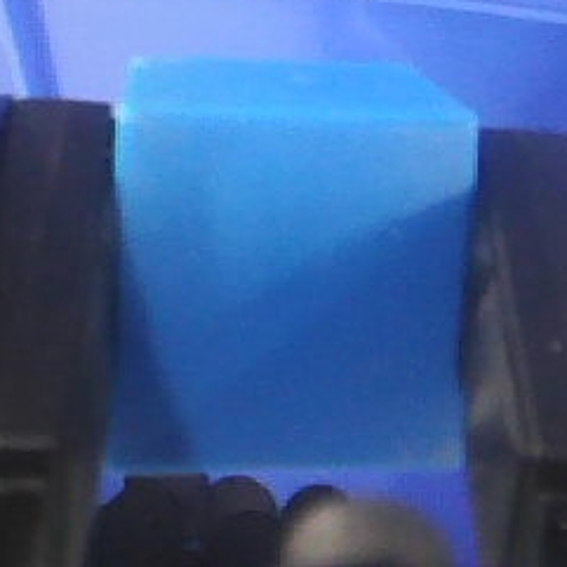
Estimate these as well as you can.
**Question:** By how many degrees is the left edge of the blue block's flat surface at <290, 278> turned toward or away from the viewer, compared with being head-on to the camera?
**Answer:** Toward the viewer by 4 degrees.

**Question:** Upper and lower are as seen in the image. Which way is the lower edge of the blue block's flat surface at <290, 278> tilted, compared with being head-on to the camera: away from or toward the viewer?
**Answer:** Away from the viewer.

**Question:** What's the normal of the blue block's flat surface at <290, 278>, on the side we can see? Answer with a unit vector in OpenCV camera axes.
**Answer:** [0.06, 0.46, -0.88]

